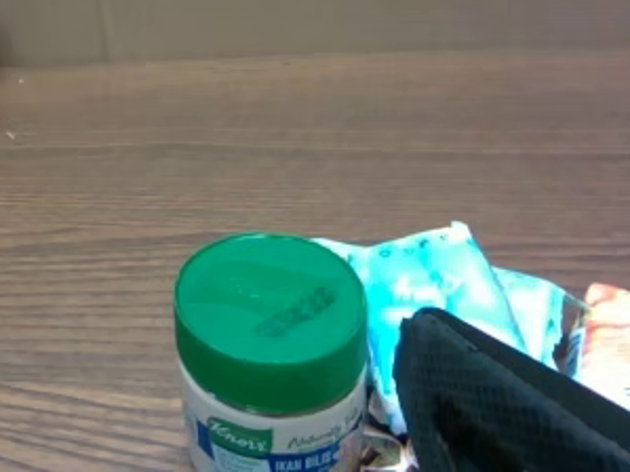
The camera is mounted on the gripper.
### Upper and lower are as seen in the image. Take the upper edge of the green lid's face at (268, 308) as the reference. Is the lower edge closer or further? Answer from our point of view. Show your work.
Normal (right, down, forward): [0.03, -0.75, -0.66]
Result: Closer

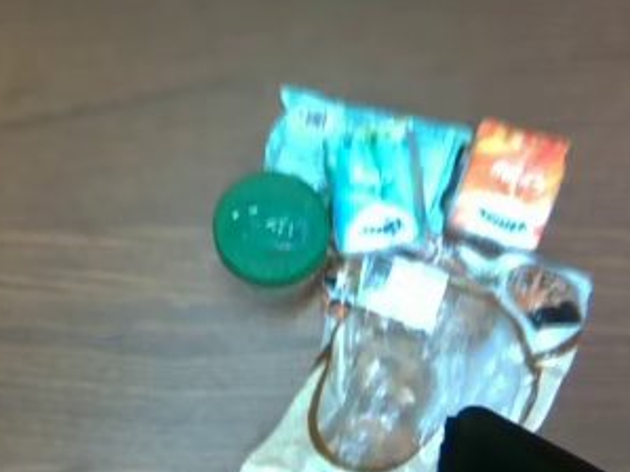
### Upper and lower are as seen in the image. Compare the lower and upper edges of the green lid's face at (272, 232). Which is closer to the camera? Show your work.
Normal (right, down, forward): [0.03, -0.18, -0.98]
Result: Lower

